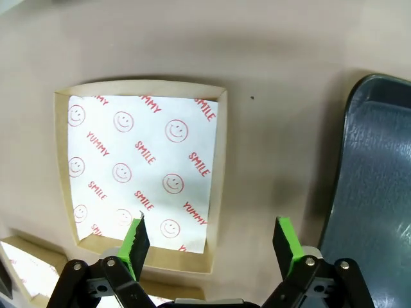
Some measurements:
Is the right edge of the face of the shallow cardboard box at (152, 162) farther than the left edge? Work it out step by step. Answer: Normal (right, down, forward): (-0.10, 0.25, -0.96)
Result: no
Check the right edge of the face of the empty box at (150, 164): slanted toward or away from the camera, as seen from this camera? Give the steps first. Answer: Normal (right, down, forward): (-0.10, 0.26, -0.96)
Result: toward the camera
